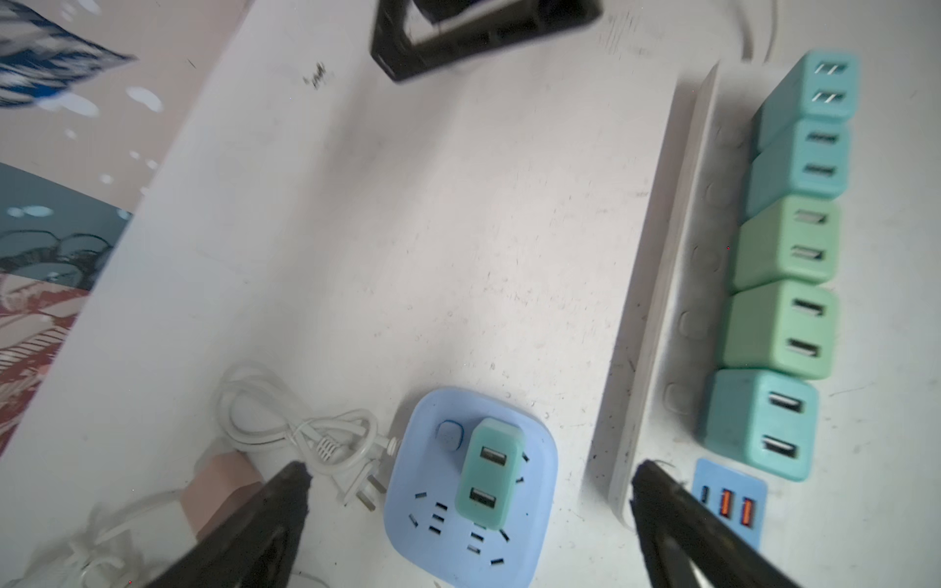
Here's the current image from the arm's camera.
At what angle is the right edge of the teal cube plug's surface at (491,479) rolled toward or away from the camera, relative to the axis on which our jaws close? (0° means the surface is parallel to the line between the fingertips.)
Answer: 9 degrees toward.
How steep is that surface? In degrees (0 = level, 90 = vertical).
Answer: 2 degrees.
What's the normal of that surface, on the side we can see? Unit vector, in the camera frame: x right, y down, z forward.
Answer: x=-0.14, y=-0.24, z=-0.96
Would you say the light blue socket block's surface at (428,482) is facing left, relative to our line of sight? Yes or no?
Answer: Yes.
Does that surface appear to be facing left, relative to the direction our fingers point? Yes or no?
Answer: Yes.
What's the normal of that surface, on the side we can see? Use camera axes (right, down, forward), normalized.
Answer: x=-0.18, y=-0.24, z=-0.95
